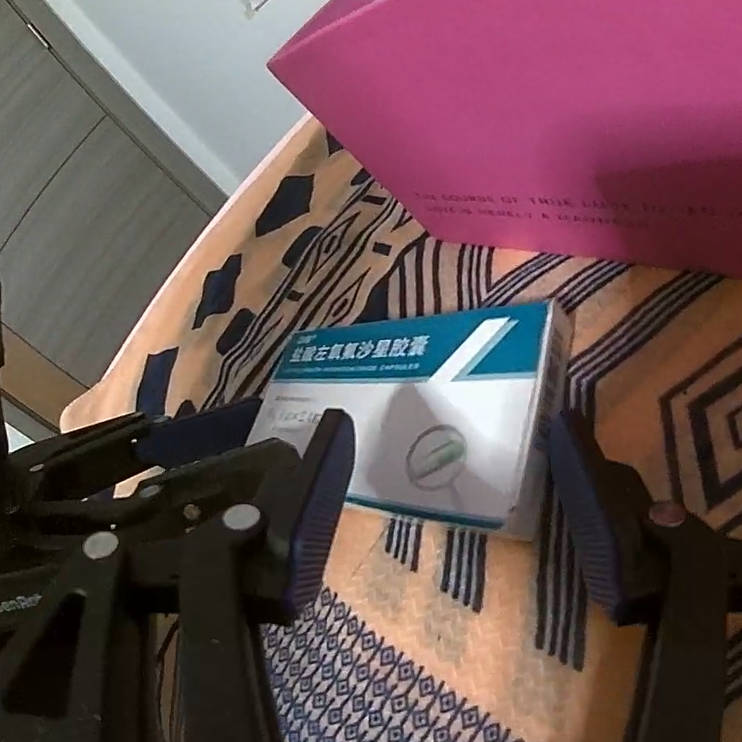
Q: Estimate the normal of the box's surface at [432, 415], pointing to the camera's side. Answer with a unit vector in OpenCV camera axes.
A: (-0.61, -0.46, -0.64)
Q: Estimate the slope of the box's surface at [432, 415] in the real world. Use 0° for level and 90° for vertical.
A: 1 degree
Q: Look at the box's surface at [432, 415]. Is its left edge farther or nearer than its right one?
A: farther
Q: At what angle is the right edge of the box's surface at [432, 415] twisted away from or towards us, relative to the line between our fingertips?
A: 31 degrees towards
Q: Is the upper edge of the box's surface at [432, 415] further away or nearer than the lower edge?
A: further away
